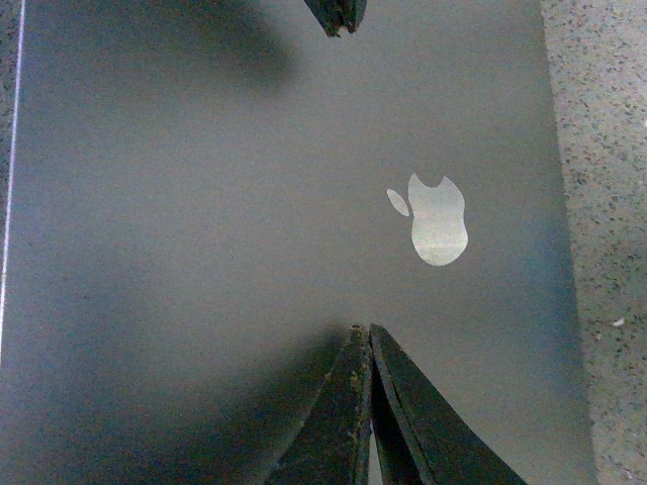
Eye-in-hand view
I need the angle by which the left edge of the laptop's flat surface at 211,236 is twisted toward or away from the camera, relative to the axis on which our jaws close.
Toward the camera by 36 degrees.
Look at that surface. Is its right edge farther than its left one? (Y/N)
Y
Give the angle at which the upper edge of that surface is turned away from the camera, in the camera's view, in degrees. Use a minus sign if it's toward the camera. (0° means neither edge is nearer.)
9
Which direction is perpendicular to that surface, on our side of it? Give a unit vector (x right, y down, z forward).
[0.60, -0.14, -0.79]
